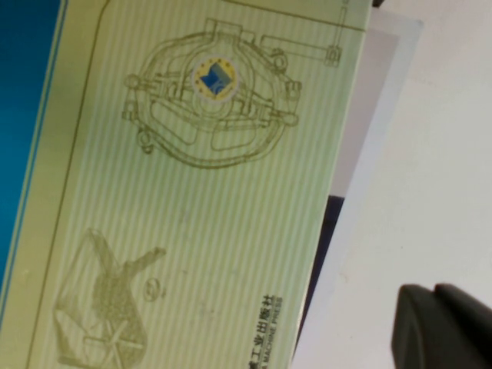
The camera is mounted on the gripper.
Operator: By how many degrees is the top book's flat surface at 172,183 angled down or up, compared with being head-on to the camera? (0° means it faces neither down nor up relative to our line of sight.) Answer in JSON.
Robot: {"direction": "none", "degrees": 0}
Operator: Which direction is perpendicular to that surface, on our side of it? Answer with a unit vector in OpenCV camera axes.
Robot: (0.00, 0.00, -1.00)
